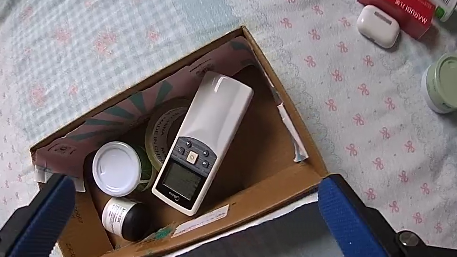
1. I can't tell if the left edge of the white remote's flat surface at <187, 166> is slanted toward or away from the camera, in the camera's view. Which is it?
away
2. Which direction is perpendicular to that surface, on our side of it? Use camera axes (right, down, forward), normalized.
(-0.27, -0.03, -0.96)
